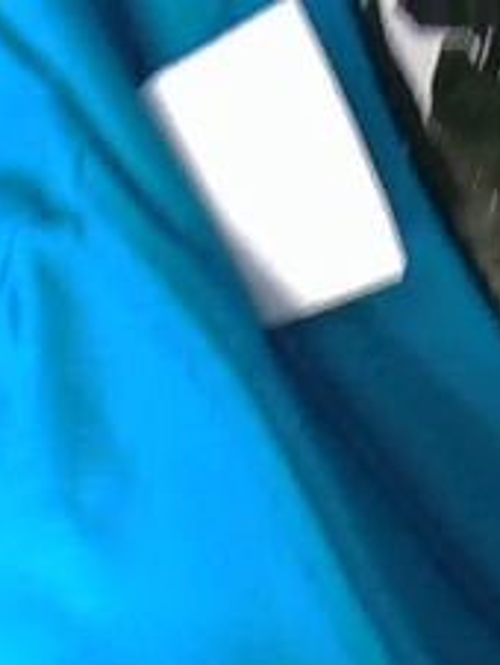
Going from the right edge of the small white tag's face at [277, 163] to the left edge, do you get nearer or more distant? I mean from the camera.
more distant

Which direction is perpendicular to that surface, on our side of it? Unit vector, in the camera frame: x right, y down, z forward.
(-0.44, 0.28, -0.85)

